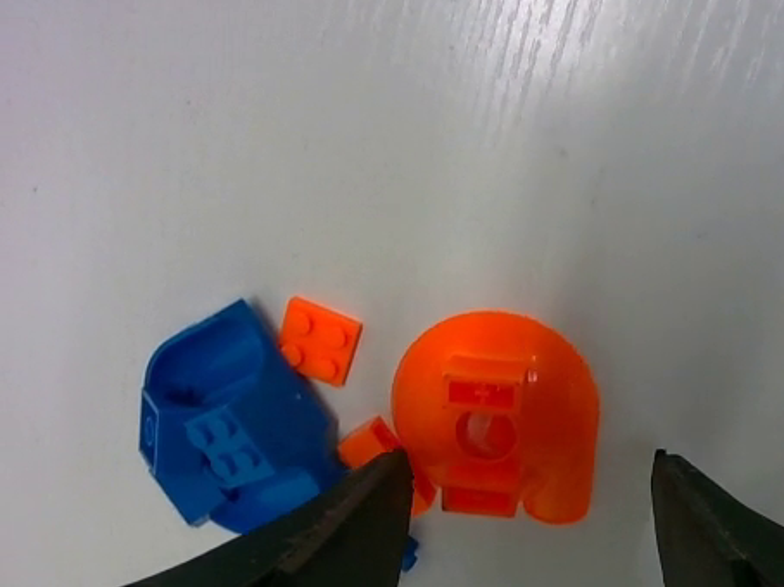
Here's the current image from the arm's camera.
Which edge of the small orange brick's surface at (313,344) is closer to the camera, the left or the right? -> The right edge
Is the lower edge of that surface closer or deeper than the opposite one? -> Deeper
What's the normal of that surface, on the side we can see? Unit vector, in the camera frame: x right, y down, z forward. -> [-0.26, 0.20, -0.95]
